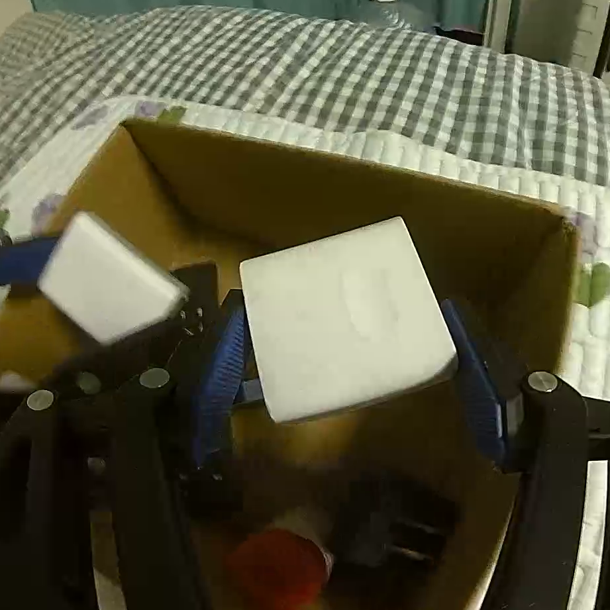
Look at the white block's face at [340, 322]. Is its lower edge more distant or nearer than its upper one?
Nearer.
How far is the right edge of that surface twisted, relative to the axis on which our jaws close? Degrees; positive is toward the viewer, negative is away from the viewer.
2
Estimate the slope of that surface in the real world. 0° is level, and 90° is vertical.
4 degrees.
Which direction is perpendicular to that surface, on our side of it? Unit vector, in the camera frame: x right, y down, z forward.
(-0.12, -0.37, -0.92)
